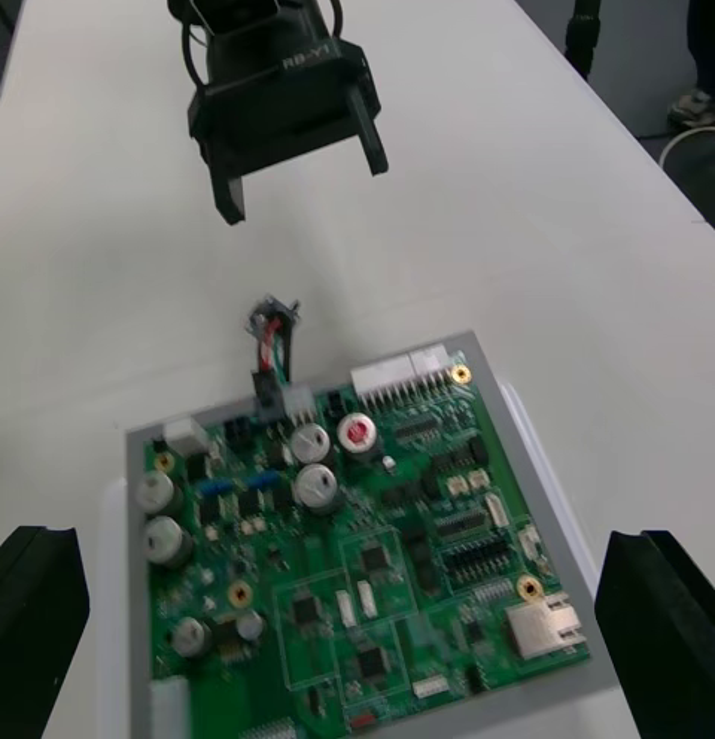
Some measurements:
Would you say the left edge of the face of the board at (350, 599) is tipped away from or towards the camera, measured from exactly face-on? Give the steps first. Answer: Normal (right, down, forward): [-0.15, -0.41, -0.90]
Result: away
